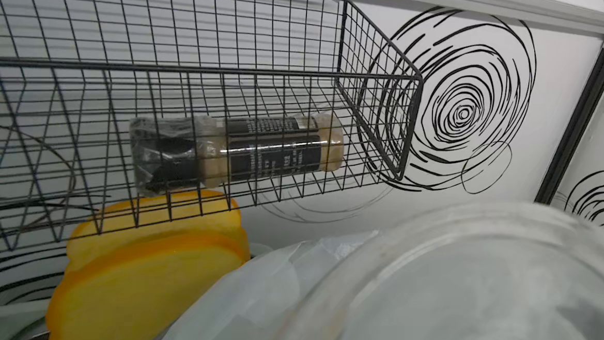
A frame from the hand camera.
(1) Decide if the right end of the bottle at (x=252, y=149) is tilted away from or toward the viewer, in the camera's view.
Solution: Away.
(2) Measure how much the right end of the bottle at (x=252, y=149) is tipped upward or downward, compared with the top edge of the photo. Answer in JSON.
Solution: {"direction": "up", "degrees": 5}
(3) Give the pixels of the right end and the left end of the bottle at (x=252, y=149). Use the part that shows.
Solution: (x=343, y=141) and (x=132, y=160)
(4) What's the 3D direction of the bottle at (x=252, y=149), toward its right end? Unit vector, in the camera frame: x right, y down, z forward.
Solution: x=0.96, y=-0.12, z=0.24
